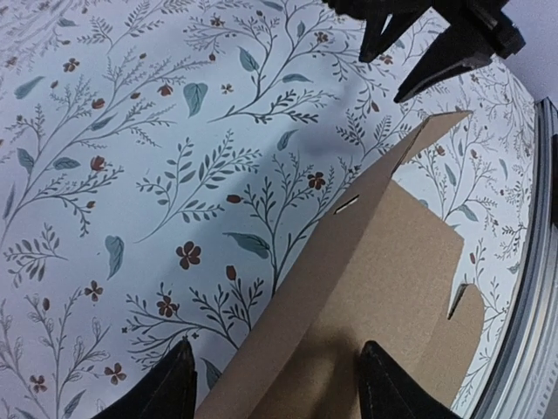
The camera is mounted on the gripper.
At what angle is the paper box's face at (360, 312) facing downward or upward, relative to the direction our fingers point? Up by 43°.
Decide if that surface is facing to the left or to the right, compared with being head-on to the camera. Right.
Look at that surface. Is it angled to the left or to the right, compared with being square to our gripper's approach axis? Right.
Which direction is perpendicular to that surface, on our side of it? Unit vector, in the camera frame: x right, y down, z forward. x=0.24, y=-0.28, z=-0.93
